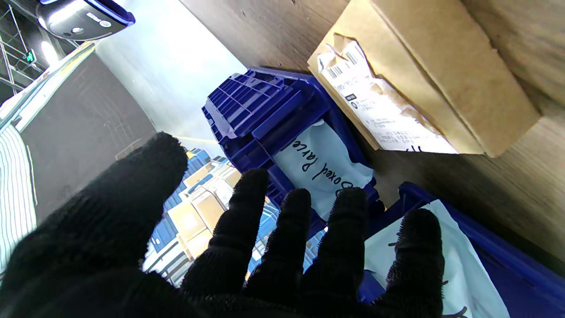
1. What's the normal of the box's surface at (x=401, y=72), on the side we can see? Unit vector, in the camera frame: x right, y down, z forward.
[-0.75, 0.66, -0.06]
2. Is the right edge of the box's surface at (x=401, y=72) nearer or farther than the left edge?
Nearer
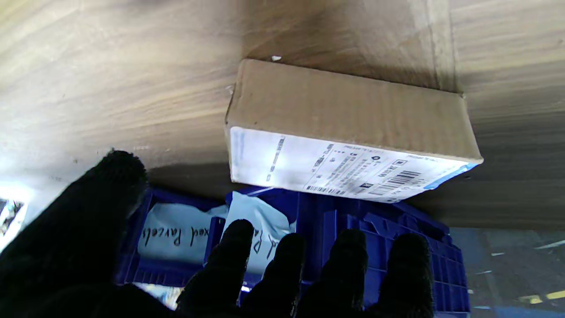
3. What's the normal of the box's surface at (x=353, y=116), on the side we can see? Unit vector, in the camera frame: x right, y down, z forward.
[0.14, -0.43, -0.89]
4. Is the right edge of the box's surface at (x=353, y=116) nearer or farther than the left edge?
Farther
